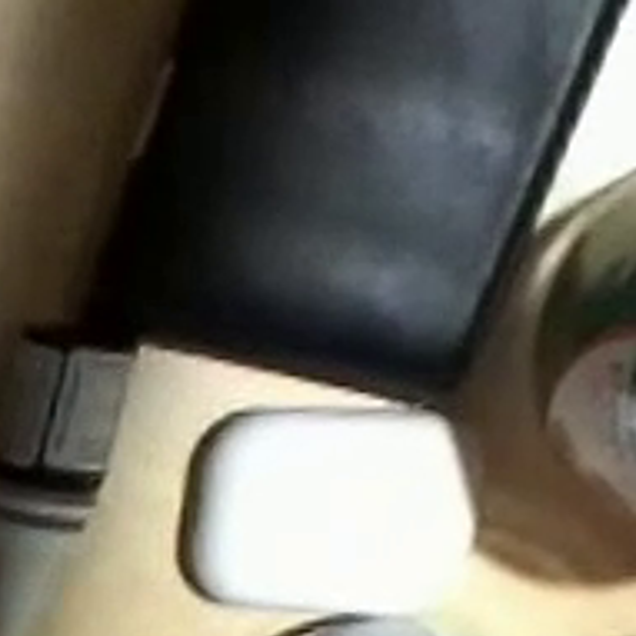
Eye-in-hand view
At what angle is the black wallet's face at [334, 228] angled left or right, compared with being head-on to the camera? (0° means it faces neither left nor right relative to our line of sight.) 7° right
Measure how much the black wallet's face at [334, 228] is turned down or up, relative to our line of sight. 8° down
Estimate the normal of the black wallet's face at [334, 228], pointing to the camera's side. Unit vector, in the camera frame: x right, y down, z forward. x=0.11, y=0.16, z=-0.98
